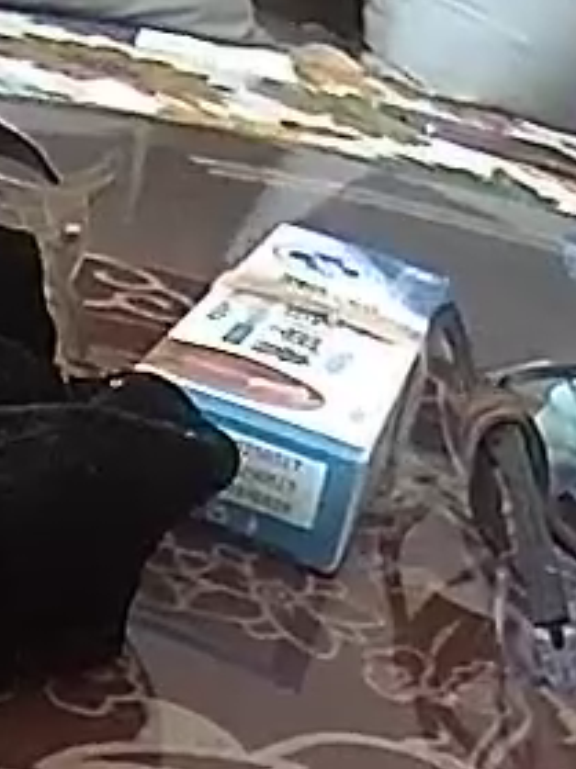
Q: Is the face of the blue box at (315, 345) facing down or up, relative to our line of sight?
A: Up
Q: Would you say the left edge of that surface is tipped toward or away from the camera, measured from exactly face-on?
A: Toward
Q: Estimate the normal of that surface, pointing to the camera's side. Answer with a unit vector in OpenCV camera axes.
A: [0.24, -0.91, -0.33]
